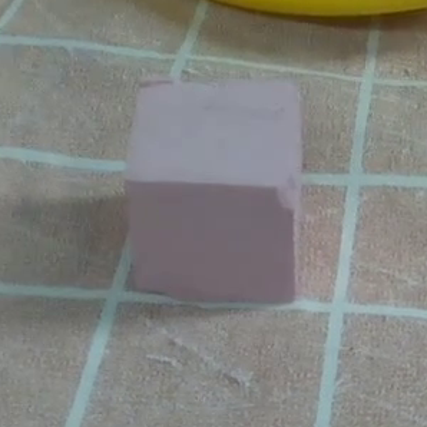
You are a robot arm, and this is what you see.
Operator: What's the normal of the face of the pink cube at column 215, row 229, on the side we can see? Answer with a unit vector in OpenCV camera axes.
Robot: x=-0.14, y=0.68, z=-0.72
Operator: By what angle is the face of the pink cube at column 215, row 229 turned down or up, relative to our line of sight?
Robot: 44° down
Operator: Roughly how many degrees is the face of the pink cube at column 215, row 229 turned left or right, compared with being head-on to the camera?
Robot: 11° left
